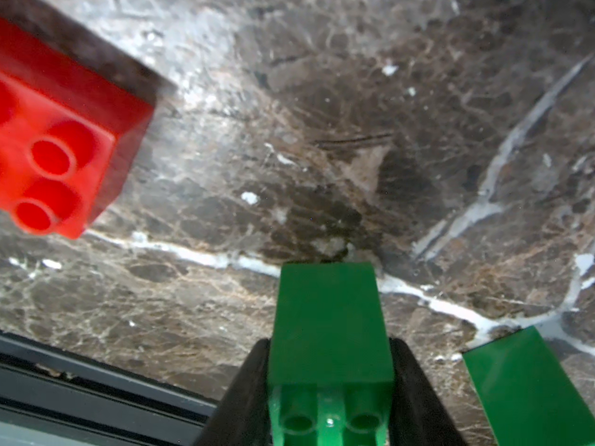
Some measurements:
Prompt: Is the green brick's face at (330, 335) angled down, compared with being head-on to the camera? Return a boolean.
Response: false

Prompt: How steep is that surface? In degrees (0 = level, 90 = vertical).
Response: 88°

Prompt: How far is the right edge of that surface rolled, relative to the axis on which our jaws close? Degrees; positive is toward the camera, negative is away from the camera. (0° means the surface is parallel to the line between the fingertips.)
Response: -1

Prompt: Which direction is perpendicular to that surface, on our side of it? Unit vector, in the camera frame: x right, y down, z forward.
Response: x=-0.04, y=-0.79, z=-0.62

